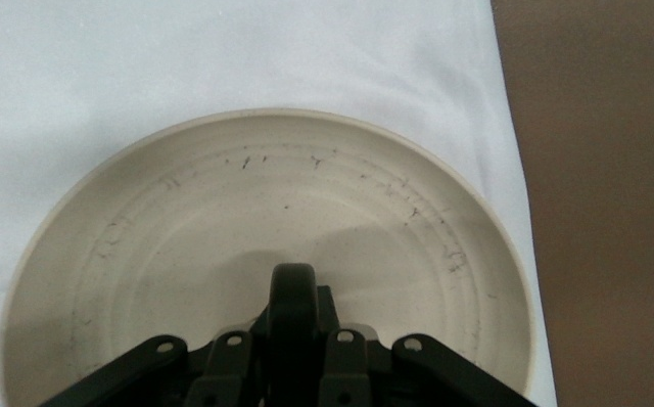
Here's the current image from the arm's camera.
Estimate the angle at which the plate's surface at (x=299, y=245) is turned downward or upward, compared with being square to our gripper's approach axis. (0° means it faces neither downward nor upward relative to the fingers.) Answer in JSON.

{"direction": "down", "degrees": 5}

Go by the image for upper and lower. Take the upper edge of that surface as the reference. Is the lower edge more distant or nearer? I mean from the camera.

More distant

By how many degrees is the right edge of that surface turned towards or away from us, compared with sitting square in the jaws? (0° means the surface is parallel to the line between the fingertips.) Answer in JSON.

{"direction": "away", "degrees": 3}

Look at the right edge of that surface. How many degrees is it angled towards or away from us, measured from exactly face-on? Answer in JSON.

{"direction": "none", "degrees": 0}

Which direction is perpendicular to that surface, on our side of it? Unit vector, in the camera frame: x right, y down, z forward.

(0.06, 0.29, -0.95)

